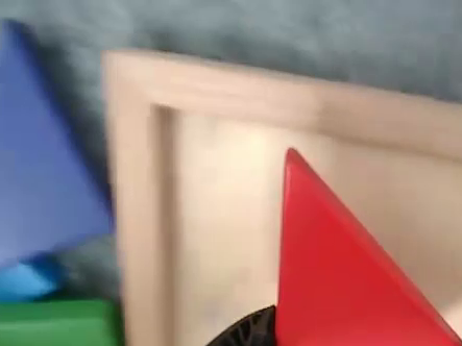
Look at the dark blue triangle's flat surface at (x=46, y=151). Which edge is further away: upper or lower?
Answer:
Lower
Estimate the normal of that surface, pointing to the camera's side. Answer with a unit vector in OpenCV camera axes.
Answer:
[0.03, 0.21, -0.98]
